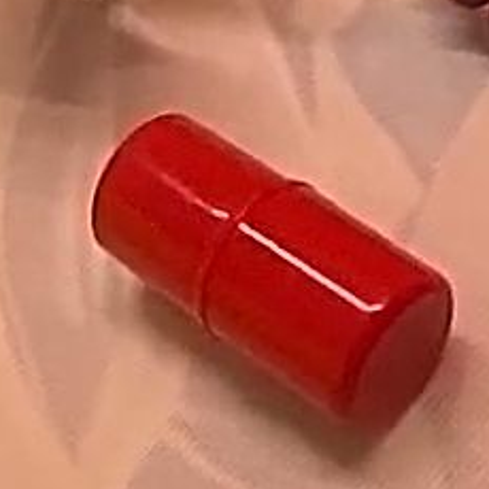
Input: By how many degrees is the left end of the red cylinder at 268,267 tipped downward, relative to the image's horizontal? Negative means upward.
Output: -35
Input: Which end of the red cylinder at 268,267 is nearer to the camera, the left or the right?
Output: Right
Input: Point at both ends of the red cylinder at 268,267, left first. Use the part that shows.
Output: 112,155 and 427,378
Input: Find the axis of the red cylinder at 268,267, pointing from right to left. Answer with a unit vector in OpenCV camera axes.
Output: x=-0.72, y=-0.50, z=0.48
